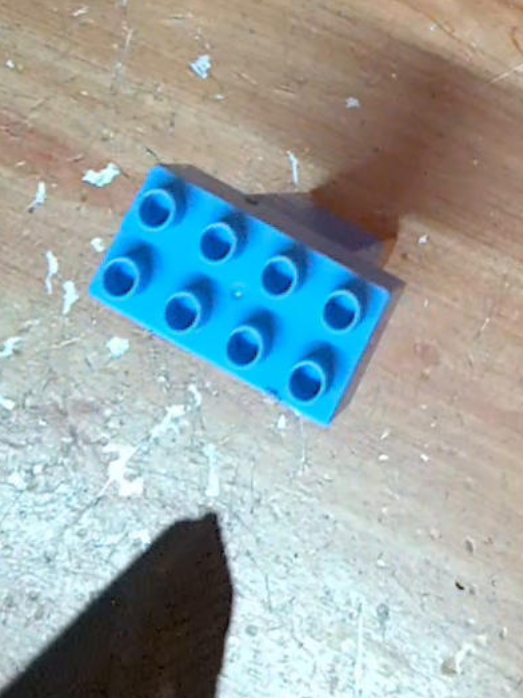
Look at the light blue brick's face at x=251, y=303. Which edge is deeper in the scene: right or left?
the left edge

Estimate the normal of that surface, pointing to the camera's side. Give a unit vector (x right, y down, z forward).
x=-0.34, y=0.14, z=-0.93

